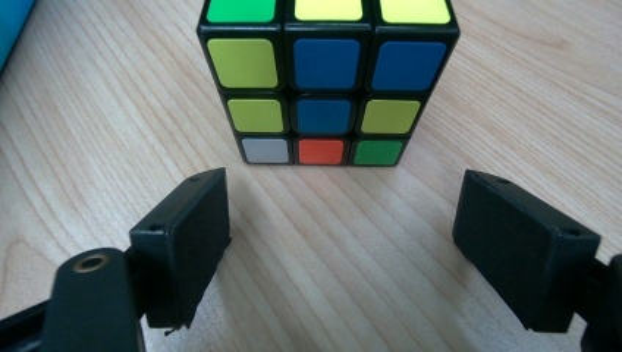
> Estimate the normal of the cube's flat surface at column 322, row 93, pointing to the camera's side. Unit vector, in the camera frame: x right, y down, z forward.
x=-0.01, y=0.88, z=-0.48
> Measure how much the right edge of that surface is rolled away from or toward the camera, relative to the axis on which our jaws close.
0°.
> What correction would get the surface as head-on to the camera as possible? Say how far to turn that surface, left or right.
Turn it left by 1°.
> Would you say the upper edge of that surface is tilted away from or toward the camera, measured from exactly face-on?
Toward.
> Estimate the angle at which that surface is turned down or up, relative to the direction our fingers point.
Down by 44°.
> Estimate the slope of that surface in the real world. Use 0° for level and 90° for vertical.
89°.
